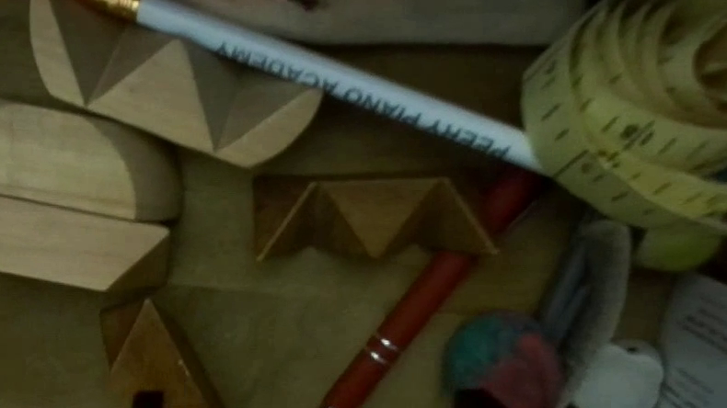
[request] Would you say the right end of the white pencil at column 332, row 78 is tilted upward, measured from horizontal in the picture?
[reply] No
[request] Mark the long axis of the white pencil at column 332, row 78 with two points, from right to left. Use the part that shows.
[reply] column 551, row 157 and column 122, row 3
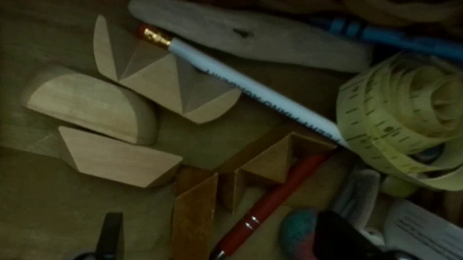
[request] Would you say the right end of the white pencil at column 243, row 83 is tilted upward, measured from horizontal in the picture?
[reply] No
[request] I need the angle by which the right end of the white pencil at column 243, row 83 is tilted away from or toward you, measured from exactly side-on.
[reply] Away by 6°
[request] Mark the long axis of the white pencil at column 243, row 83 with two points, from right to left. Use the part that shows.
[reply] column 351, row 143 and column 141, row 26
